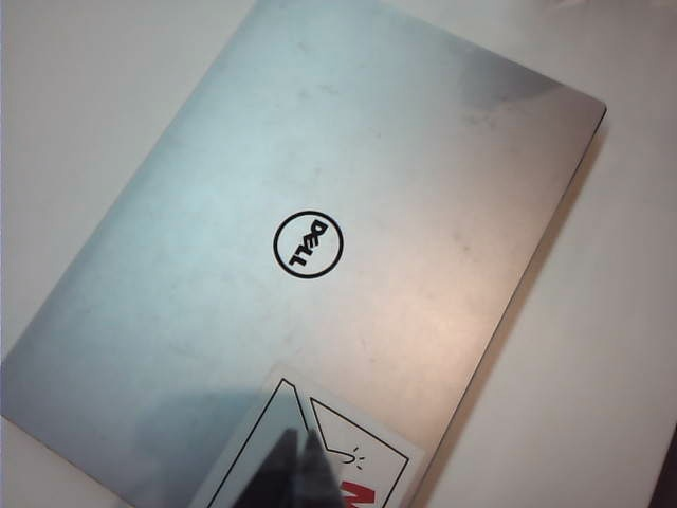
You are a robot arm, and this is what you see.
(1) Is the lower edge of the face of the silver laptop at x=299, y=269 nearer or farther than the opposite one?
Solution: Nearer.
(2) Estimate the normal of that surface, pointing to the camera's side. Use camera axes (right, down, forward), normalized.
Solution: (-0.05, -0.24, -0.97)
